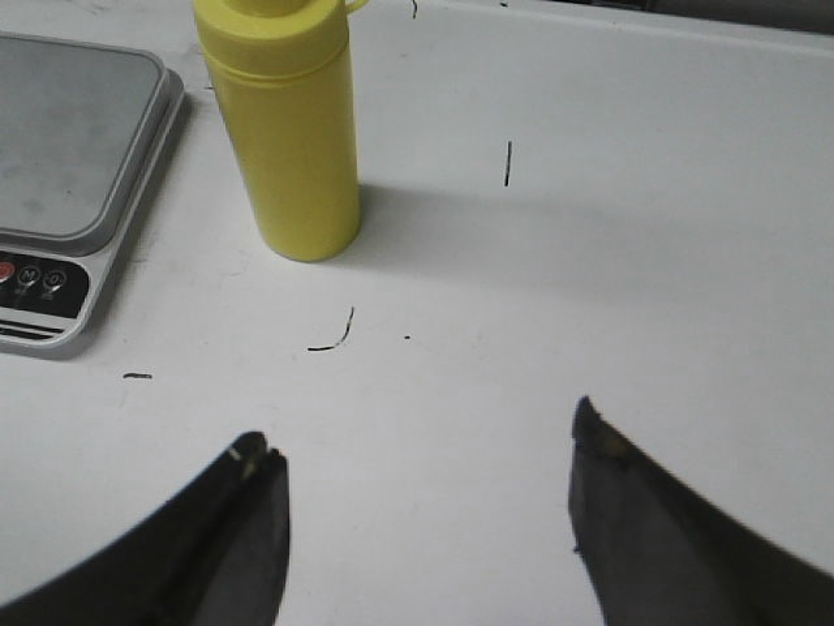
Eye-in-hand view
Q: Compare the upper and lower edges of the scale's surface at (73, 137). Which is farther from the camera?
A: the upper edge
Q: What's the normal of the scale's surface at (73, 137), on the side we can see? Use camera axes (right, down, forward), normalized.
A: [0.07, -0.43, -0.90]
